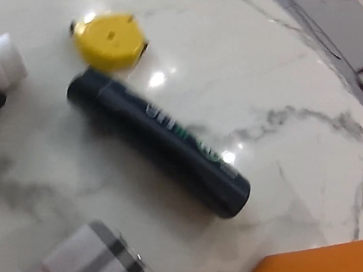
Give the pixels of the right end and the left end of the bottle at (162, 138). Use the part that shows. (243, 206) and (75, 76)
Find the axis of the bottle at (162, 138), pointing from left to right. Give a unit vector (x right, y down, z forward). (0.78, 0.62, 0.08)
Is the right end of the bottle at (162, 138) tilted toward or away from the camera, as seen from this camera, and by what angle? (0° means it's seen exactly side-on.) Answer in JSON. {"direction": "away", "degrees": 2}
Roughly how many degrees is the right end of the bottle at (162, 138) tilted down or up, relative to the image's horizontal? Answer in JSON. {"direction": "down", "degrees": 38}
